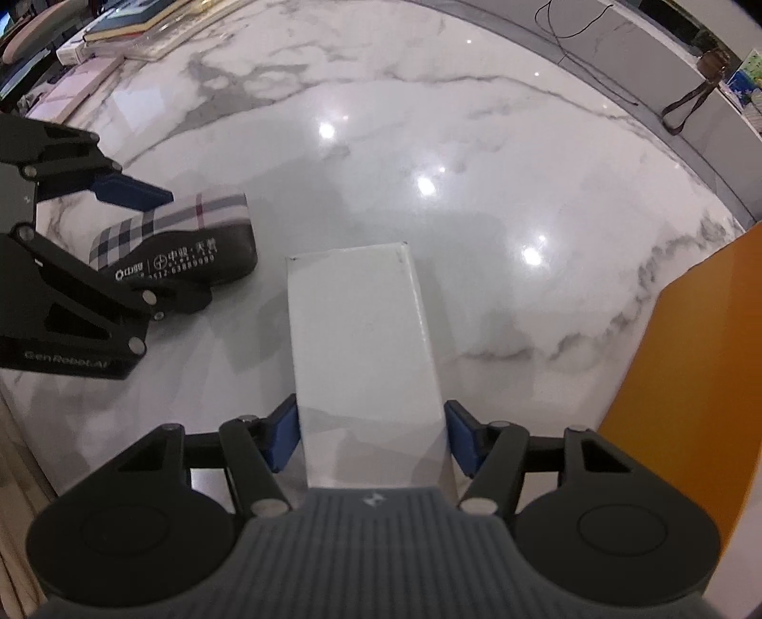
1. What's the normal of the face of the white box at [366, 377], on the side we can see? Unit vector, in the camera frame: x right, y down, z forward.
x=0.02, y=-0.38, z=-0.93
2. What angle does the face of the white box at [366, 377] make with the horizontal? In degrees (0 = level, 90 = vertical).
4 degrees
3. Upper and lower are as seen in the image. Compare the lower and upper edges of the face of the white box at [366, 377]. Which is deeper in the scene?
Upper
